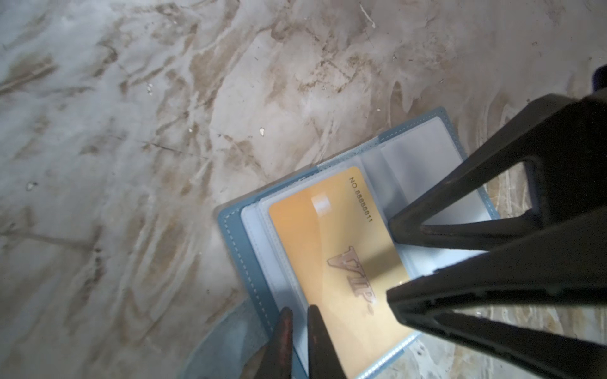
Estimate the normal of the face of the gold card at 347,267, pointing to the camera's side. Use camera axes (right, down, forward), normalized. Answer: [0.24, -0.18, -0.95]
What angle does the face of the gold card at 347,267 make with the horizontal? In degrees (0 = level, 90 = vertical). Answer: 1°.
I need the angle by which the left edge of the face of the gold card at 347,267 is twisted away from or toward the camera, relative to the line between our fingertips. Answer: 12° toward the camera.
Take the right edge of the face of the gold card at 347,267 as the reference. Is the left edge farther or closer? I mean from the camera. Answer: Closer.
